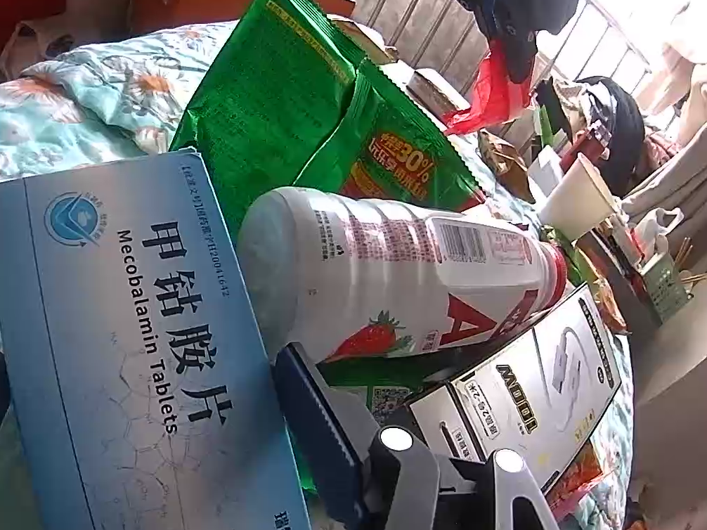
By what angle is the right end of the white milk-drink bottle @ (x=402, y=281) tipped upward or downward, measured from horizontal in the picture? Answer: 5 deg downward
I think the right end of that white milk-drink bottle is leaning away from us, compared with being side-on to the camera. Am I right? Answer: yes
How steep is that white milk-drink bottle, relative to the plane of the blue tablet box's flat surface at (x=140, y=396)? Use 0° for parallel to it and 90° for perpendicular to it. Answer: 4 deg
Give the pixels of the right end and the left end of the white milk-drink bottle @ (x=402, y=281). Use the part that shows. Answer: (x=565, y=294) and (x=234, y=267)
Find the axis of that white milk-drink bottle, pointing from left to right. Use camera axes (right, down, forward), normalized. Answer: x=0.84, y=0.08, z=0.54
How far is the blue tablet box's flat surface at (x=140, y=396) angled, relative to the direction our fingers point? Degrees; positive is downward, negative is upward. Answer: -39
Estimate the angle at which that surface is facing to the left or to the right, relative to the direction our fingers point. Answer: 3 deg to the right
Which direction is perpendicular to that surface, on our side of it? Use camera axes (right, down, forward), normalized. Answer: x=0.48, y=-0.37, z=-0.79
